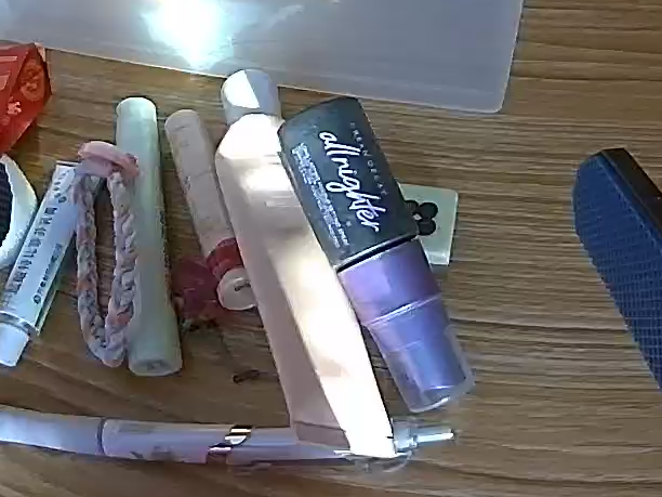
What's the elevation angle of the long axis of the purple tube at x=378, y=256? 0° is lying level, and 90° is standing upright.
23°
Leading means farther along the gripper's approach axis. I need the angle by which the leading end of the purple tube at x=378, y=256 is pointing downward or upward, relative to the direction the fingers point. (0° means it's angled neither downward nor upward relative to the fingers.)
Upward by 43°
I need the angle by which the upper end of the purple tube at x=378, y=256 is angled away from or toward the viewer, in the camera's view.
Away from the viewer by 4°
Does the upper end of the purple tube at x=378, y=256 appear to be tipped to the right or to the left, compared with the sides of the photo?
To the left
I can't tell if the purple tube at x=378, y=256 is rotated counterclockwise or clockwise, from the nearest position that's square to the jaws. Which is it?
Counterclockwise
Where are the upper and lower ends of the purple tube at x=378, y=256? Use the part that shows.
x=311, y=107 and x=445, y=402
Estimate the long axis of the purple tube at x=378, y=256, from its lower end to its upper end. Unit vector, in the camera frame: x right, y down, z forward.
x=-0.39, y=-0.91, z=0.11
